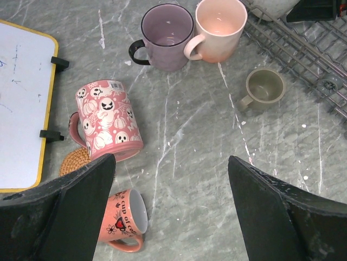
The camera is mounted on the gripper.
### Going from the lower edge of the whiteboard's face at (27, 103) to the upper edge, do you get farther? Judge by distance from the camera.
yes

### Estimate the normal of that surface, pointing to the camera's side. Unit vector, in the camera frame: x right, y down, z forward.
[0.54, -0.24, -0.80]

